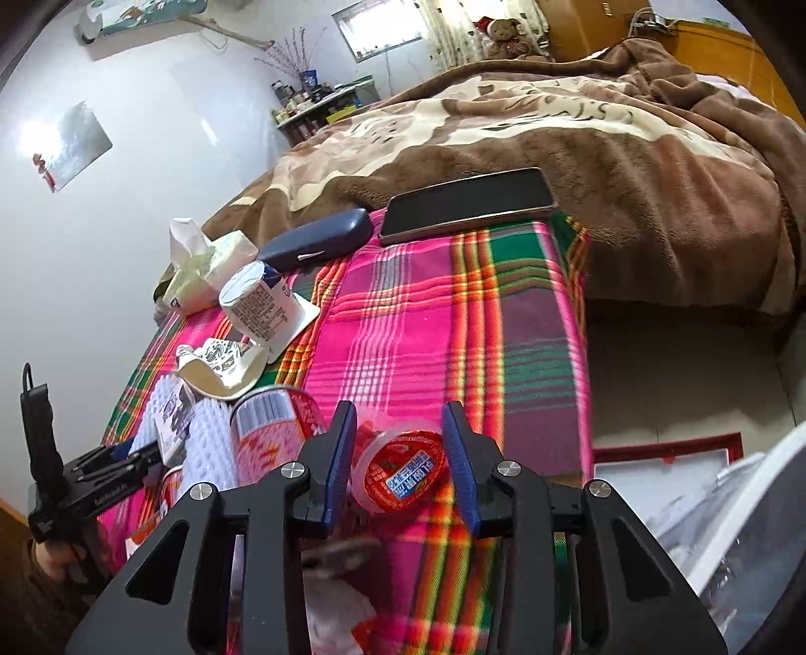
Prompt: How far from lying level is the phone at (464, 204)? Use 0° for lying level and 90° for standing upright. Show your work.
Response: Ends: left (376, 228); right (553, 188)
Axis, right to left (right, down, forward): [-0.93, 0.16, 0.34]
Up: [-0.37, -0.62, -0.69]
Result: 0 degrees

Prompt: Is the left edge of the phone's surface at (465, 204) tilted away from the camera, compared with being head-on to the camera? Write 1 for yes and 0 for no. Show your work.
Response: Normal (right, down, forward): [-0.37, -0.56, -0.74]
Result: 1

